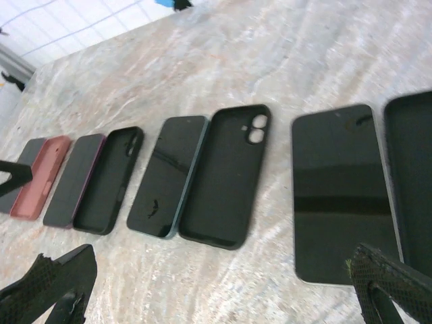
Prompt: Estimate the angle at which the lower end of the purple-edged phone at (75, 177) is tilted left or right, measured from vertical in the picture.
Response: Left by 23°

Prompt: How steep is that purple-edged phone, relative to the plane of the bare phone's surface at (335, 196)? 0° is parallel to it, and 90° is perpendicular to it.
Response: 1°

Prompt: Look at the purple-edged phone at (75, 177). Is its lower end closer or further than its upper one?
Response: Closer

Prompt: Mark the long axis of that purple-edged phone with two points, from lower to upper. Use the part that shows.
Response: (54, 227) and (94, 130)

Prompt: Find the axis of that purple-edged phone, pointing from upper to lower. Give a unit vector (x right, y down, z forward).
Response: [-0.21, 0.91, -0.36]

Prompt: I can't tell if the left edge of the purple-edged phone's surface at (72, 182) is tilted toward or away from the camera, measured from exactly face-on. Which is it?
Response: Away

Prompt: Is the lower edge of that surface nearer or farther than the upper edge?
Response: Nearer

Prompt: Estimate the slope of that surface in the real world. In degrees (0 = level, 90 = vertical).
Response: 2°

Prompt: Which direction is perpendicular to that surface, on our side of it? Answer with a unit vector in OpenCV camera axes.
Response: [-0.49, -0.41, -0.77]

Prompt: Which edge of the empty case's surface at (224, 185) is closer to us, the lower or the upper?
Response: Lower

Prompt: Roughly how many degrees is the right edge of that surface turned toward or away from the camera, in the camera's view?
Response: Toward by 27°

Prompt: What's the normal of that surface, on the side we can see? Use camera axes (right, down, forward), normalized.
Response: [-0.45, -0.42, -0.78]

